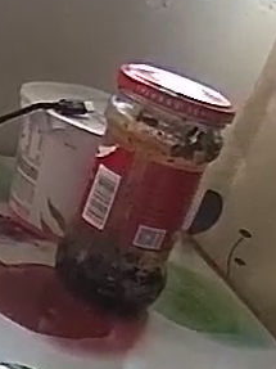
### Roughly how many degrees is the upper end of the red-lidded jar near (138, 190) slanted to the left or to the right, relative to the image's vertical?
20° right

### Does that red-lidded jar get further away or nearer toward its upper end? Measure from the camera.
Nearer

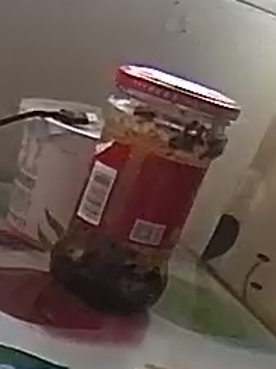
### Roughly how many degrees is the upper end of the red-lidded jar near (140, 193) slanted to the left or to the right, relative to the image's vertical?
21° right

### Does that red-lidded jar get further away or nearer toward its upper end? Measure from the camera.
Nearer

